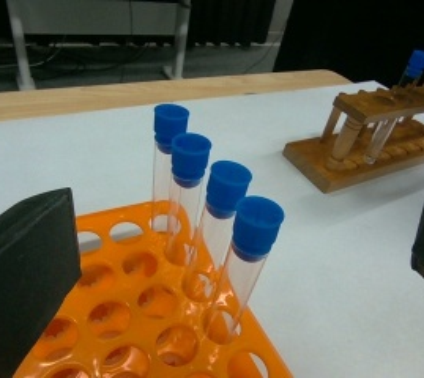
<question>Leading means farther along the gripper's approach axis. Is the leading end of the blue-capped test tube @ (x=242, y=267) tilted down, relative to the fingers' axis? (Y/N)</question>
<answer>Y</answer>
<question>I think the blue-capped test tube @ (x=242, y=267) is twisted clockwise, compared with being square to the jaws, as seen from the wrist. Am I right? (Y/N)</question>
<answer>Y</answer>
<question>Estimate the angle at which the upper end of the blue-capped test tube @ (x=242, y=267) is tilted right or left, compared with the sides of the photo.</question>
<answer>20 deg right.</answer>
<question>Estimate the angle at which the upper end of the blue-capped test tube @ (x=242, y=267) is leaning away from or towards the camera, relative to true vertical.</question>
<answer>3 deg away.</answer>
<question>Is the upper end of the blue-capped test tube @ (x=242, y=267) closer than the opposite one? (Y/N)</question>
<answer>Y</answer>
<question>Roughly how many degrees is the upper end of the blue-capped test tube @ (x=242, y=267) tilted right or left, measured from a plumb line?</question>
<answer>1 deg left.</answer>
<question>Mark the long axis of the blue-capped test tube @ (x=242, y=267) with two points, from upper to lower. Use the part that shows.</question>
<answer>(x=267, y=198) and (x=215, y=341)</answer>
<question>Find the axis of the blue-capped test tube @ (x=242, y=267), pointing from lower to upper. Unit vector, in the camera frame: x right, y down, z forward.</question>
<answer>x=0.18, y=-0.78, z=-0.60</answer>
